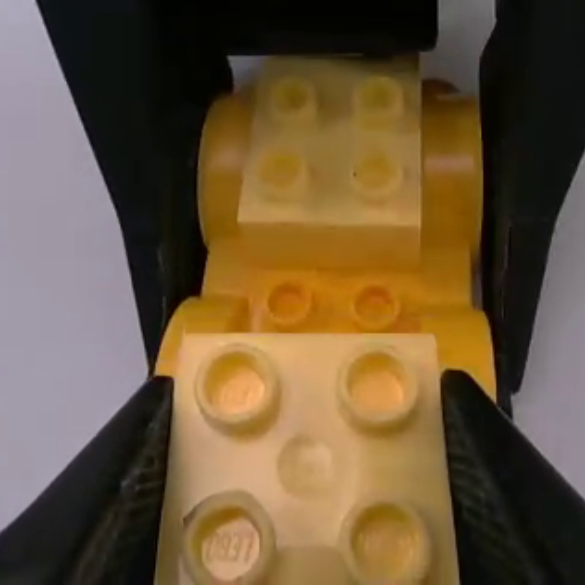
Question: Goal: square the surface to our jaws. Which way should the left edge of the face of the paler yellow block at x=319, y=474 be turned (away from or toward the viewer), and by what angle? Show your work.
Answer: Normal (right, down, forward): x=-0.05, y=-0.38, z=-0.92
Line between the fingertips: x=1.00, y=-0.01, z=-0.03
Result: turn it 1° toward the viewer

